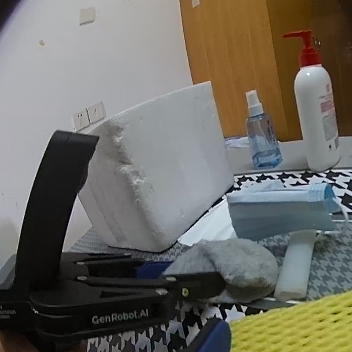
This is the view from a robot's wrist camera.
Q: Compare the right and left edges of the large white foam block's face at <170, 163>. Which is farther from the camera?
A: the right edge
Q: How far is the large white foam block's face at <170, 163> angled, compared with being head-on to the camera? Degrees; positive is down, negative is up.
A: -8
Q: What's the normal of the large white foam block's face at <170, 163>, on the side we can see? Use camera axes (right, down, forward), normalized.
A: [0.65, -0.07, -0.75]
